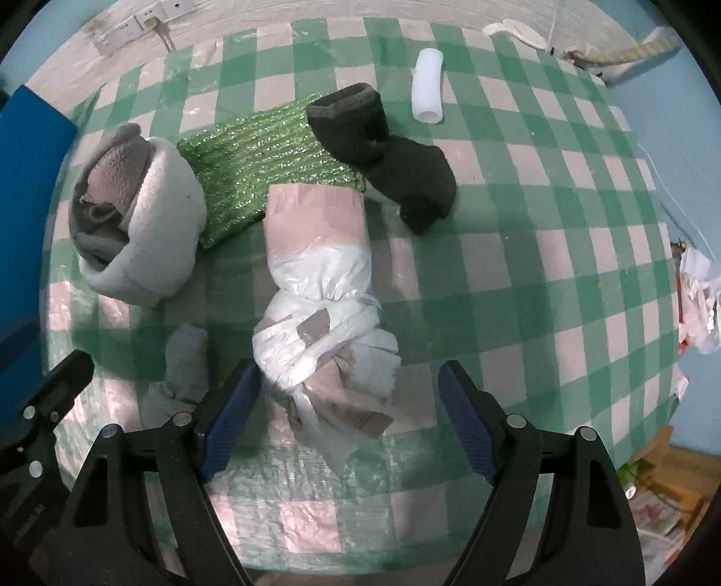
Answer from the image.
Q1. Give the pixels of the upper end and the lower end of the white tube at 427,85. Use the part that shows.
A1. 427,47 and 425,123

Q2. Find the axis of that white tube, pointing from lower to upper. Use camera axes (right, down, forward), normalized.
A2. x=0.14, y=-0.99, z=-0.07

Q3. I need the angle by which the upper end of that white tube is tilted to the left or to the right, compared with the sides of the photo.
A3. 1° right

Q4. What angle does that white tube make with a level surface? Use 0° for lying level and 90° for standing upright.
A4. 9°

